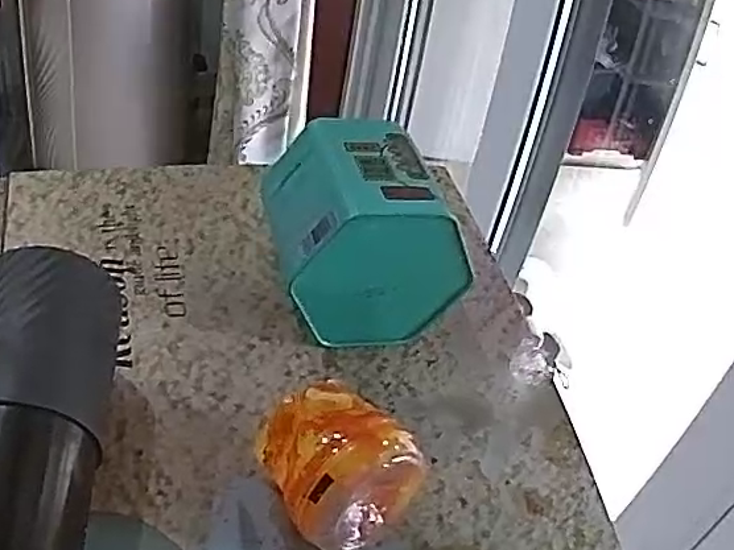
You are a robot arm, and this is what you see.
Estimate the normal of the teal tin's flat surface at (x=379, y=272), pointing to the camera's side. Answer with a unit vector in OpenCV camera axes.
[0.29, 0.68, -0.67]
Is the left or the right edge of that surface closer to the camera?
left
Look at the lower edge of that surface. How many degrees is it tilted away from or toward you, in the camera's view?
45° away
